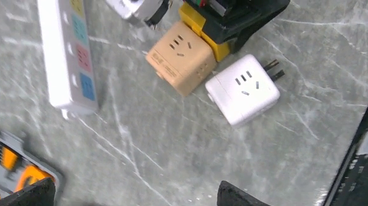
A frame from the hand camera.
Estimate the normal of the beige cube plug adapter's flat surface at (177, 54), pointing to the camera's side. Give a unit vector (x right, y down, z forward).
x=-0.16, y=-0.23, z=-0.96
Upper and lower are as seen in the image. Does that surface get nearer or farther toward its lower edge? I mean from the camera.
nearer
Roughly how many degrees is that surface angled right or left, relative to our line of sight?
left by 12°
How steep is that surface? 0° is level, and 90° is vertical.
4°
